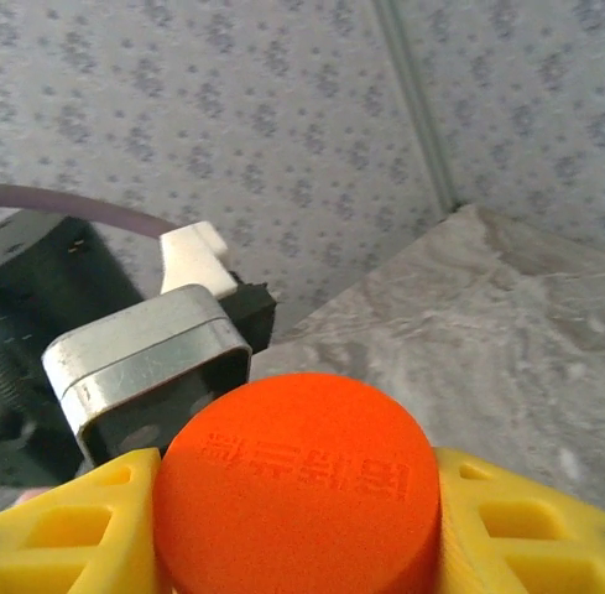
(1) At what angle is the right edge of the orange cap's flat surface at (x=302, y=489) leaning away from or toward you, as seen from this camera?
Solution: 1° toward
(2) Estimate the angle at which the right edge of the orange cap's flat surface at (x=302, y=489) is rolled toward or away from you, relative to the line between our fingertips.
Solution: 1° toward
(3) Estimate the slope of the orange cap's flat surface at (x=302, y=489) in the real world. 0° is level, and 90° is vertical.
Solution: 24°
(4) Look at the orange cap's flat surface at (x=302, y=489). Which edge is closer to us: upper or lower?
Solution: Lower
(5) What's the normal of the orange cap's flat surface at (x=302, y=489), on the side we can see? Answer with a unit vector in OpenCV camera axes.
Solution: [-0.02, -0.80, -0.60]
